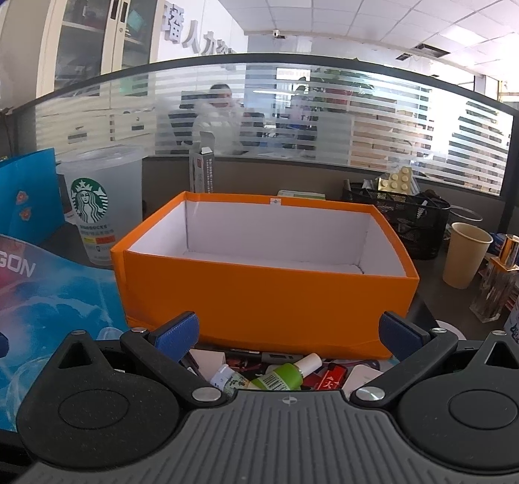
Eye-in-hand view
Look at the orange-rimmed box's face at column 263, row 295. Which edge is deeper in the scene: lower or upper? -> The lower edge.
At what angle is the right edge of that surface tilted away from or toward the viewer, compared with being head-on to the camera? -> Toward the viewer by 9 degrees.
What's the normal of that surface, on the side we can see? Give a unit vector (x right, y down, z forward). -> [-0.15, 0.39, -0.91]
